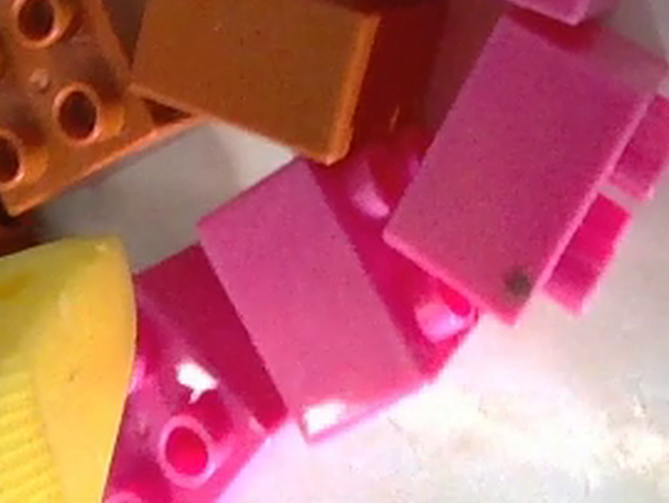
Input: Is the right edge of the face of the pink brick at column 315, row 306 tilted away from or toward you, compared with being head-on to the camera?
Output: Toward me
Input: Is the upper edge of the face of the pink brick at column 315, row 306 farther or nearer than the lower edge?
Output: Nearer
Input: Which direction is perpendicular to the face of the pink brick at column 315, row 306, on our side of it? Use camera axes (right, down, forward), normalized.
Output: (-0.40, 0.27, -0.88)
